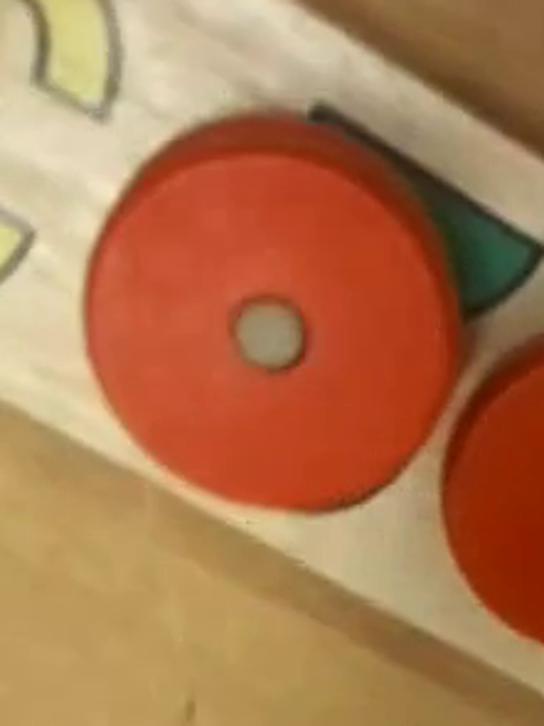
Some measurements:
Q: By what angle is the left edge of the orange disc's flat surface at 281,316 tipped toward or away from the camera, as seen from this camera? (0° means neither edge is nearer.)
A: Away from the camera by 8°.
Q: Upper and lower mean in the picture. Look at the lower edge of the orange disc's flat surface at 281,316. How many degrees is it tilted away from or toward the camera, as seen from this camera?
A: Away from the camera by 12°.
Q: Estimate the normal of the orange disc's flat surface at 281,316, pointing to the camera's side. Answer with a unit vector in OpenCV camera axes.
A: [-0.15, 0.23, -0.96]
